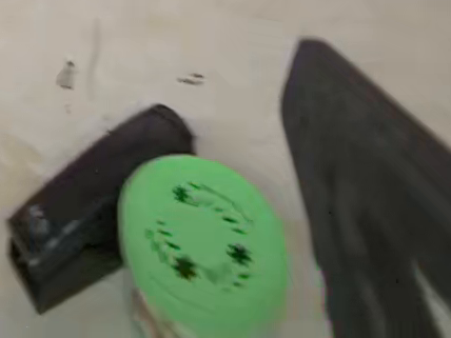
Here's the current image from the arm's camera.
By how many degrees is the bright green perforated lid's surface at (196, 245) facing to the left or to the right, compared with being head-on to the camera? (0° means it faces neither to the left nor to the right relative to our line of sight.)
to the right by 7°
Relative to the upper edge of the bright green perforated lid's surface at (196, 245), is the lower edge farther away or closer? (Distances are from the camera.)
closer
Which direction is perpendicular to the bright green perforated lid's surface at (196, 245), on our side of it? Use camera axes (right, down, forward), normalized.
x=0.11, y=-0.64, z=-0.76
